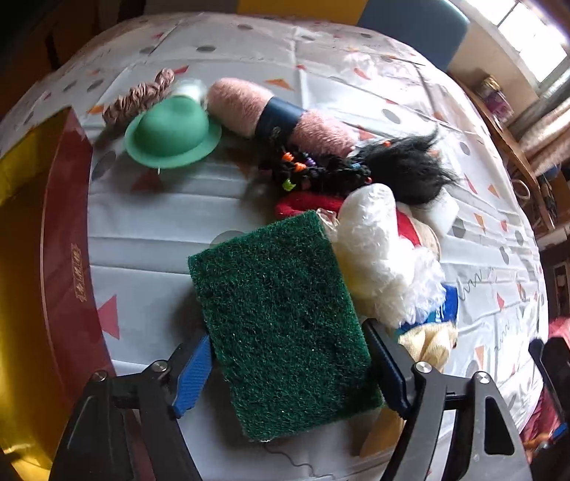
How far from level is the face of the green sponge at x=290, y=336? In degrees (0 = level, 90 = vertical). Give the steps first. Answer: Normal (right, down, forward): [-0.09, -0.28, -0.96]
Up: [0.23, -0.36, -0.90]
Result: 19 degrees.
